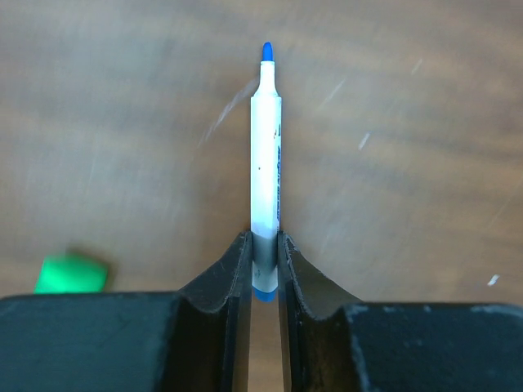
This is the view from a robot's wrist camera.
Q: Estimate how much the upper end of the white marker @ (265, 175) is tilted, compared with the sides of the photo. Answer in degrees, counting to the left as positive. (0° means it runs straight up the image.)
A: -1
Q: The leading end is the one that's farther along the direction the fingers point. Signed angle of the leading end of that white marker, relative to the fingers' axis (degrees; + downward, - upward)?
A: -52
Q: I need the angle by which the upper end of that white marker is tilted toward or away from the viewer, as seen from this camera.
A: 9° toward.
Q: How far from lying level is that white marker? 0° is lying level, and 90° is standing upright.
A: 4°.
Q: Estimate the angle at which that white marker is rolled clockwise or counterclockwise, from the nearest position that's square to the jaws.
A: 1° CW.
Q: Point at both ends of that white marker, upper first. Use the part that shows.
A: (266, 42) and (263, 300)
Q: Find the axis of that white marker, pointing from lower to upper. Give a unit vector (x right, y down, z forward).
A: (0.01, -0.98, -0.20)
